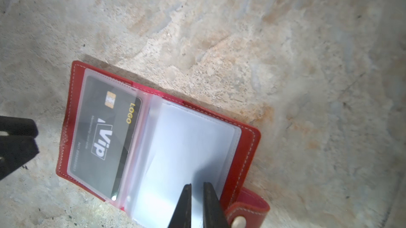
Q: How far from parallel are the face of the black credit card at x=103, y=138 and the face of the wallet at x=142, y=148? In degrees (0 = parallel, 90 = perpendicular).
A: 1 deg.
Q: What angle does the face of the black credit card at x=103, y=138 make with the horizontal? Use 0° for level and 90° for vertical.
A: 0 deg.
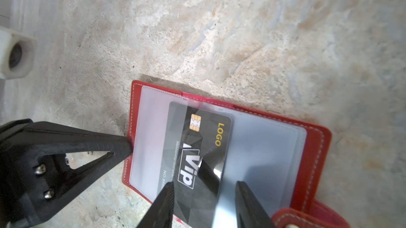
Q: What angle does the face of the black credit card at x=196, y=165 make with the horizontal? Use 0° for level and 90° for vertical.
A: 1 deg.
